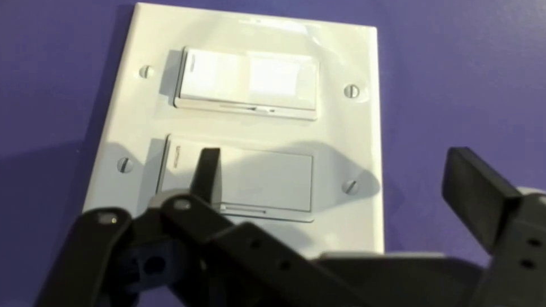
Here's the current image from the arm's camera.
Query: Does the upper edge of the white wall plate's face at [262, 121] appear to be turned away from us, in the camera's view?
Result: Yes.
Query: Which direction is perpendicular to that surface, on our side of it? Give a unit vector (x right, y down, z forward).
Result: [0.05, -0.32, -0.95]
